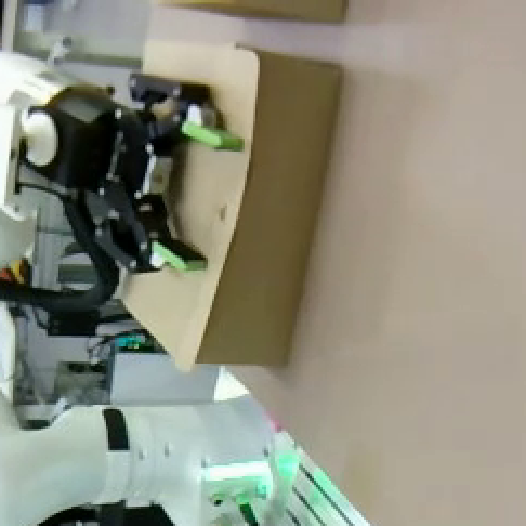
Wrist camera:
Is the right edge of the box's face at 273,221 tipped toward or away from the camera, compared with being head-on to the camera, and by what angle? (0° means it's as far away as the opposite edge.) 28° away
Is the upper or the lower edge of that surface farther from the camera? lower
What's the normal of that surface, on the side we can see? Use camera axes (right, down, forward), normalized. x=0.44, y=0.27, z=-0.86
